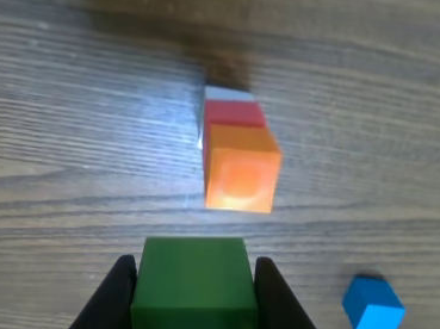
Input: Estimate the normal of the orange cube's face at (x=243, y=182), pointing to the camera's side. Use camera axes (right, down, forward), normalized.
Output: [0.08, 0.38, -0.92]
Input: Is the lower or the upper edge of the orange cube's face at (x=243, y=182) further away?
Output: lower
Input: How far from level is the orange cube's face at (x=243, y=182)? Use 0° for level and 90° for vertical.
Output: 3 degrees
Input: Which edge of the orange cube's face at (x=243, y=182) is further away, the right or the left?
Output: right
